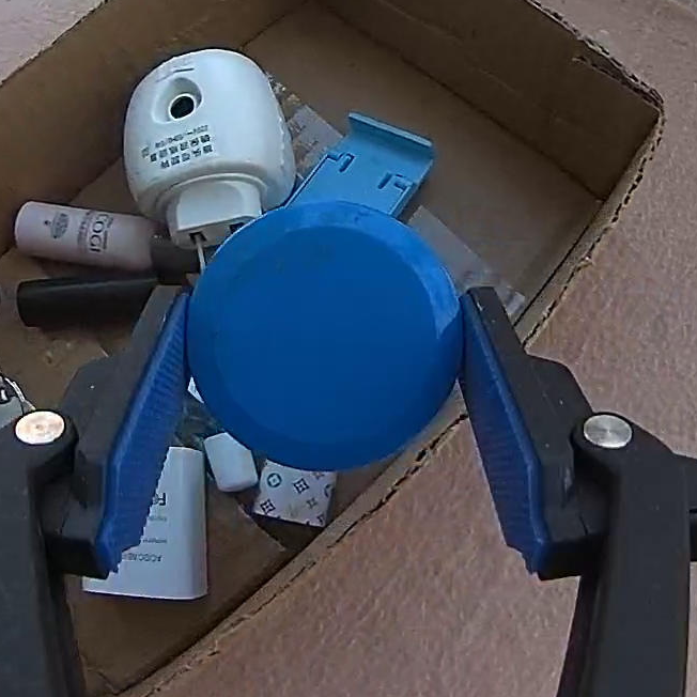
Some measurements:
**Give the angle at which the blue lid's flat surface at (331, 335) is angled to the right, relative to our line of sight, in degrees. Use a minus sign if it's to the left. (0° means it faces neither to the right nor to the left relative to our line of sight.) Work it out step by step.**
Normal (right, down, forward): (0.00, 0.09, -1.00)
Result: -1

